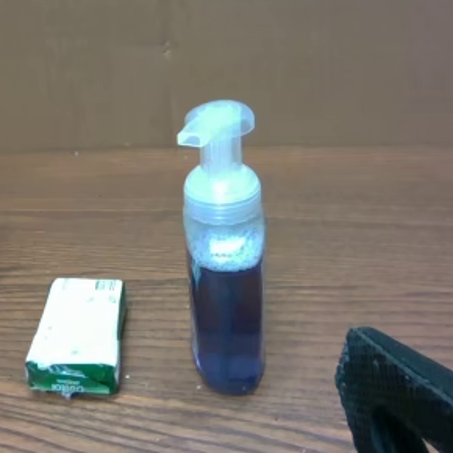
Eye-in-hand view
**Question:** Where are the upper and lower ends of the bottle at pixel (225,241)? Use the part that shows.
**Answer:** (219,100) and (230,393)

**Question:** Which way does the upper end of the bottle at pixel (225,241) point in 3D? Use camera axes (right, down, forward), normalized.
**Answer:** [-0.02, -0.89, -0.45]

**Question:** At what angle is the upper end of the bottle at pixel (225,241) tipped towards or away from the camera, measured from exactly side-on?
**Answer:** towards the camera by 31 degrees

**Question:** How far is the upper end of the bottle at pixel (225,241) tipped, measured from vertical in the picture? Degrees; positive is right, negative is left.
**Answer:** -2

